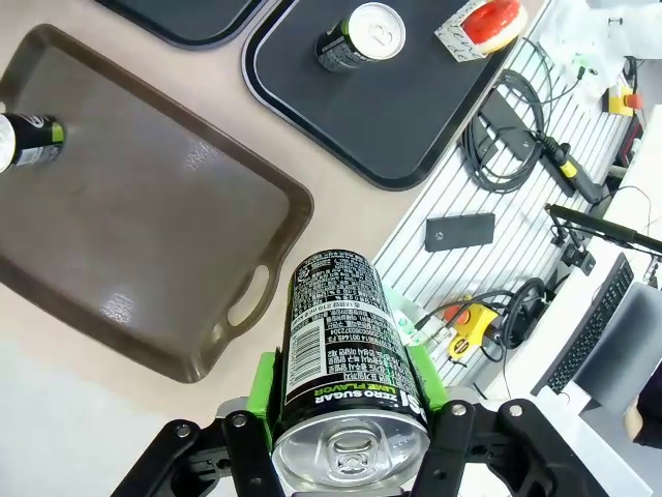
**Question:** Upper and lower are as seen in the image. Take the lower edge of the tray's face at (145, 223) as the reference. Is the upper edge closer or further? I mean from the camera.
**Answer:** Closer

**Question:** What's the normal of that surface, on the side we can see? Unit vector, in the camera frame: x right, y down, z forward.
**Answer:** [0.28, 0.32, -0.90]

